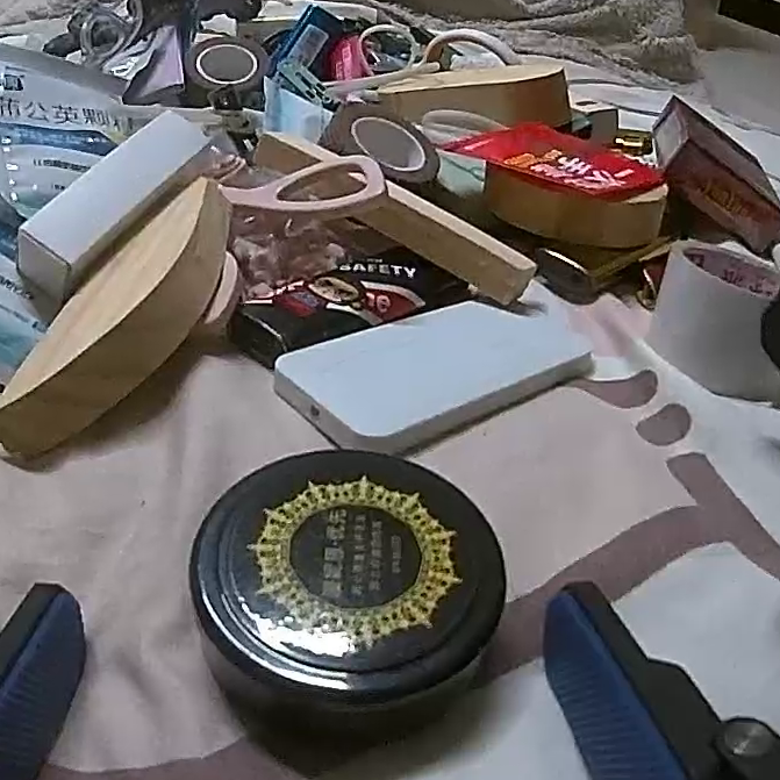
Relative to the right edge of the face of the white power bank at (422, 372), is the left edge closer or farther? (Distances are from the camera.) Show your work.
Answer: Normal (right, down, forward): [0.12, -0.83, -0.55]
Result: Closer
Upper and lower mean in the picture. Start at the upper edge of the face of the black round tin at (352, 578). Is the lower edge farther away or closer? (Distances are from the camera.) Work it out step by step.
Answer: Normal (right, down, forward): [0.11, -0.76, -0.64]
Result: Closer
